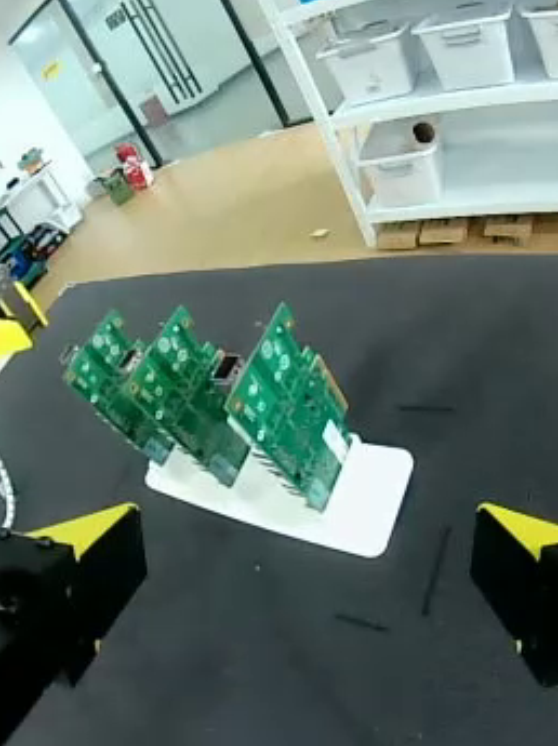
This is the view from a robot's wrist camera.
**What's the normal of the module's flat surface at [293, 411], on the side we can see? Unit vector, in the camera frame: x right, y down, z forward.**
(0.81, 0.06, -0.58)

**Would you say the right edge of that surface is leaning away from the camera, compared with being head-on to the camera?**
yes

